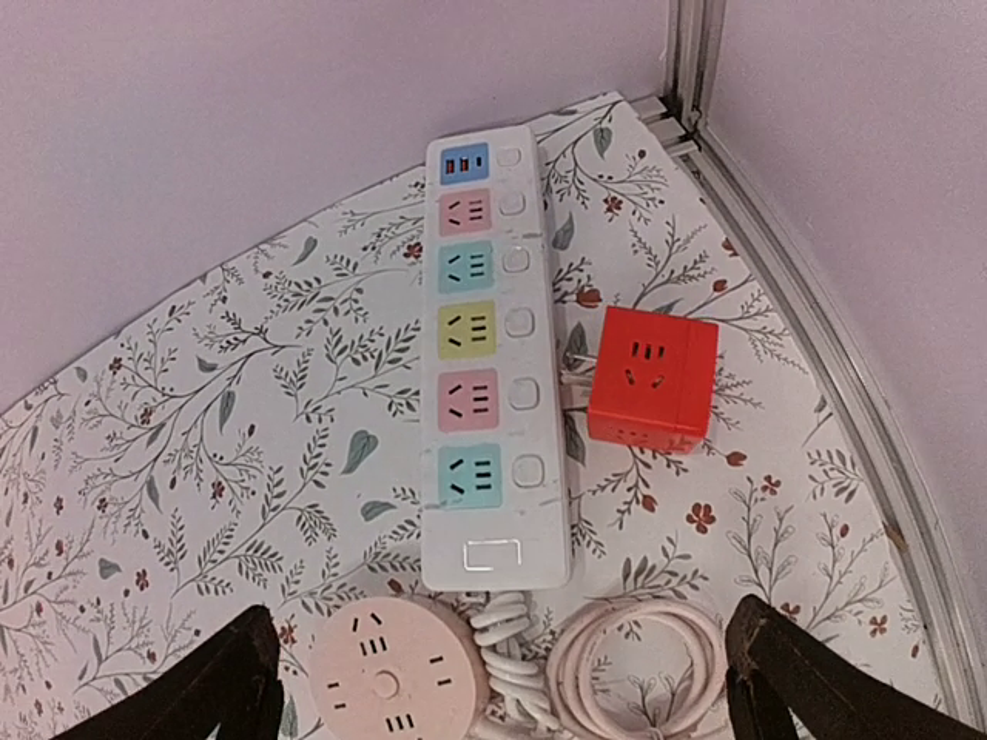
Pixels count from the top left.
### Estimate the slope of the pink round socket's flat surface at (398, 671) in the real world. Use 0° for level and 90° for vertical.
4°

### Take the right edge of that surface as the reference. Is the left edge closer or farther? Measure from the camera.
farther

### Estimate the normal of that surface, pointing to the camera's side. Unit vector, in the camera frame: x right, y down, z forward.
x=-0.25, y=-0.34, z=-0.91

